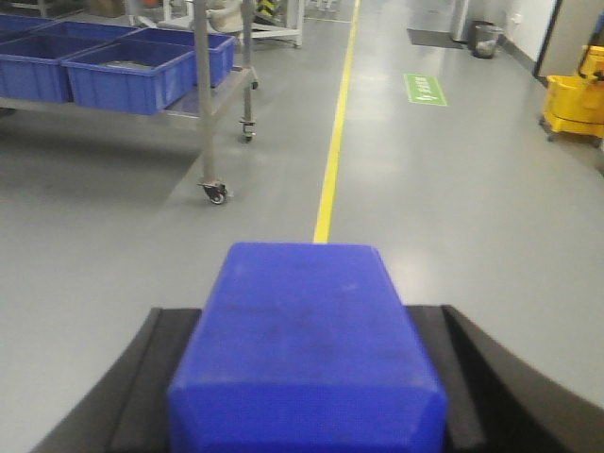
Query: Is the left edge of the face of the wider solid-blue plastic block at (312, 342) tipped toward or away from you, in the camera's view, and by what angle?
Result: 0 degrees
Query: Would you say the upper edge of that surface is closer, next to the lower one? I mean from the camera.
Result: no
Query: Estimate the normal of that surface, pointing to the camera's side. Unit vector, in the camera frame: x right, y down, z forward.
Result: (-0.01, -0.92, -0.39)
